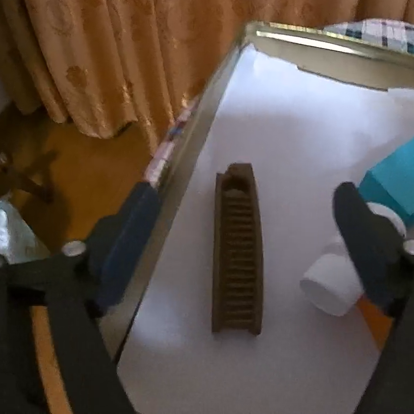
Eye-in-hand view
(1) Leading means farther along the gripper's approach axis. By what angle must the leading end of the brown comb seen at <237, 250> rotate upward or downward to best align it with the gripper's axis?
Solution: Turn it down by 27°
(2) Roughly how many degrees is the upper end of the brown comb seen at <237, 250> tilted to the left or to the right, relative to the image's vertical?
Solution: Left by 2°
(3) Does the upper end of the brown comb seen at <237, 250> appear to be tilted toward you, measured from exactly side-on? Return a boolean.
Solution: False
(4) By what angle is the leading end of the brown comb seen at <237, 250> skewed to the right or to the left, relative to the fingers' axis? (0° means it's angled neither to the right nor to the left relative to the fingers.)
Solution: Left by 3°
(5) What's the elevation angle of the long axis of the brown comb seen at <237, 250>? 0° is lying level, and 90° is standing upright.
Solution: 0°
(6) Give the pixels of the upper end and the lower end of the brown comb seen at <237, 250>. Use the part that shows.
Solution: <234, 163> and <240, 335>
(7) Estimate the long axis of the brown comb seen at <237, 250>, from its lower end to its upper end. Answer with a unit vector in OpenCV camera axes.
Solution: [0.03, -0.87, 0.48]
